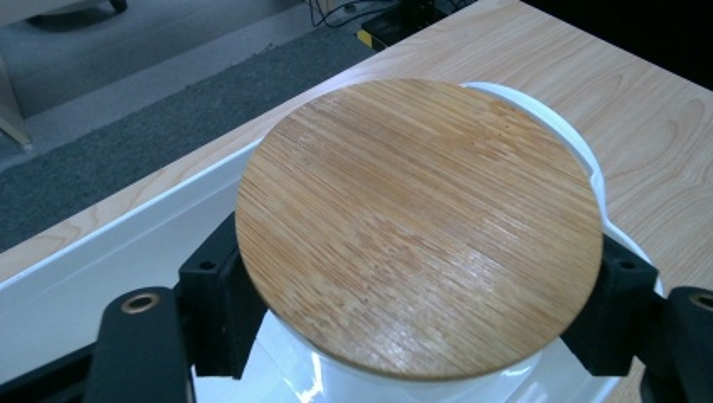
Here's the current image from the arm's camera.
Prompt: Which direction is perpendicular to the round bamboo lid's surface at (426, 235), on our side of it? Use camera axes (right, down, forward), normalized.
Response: (-0.02, -0.52, -0.85)

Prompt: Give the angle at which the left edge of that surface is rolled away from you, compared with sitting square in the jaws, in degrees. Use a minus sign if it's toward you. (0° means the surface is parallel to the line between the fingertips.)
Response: 1

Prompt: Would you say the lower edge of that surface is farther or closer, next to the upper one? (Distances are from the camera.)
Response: Closer

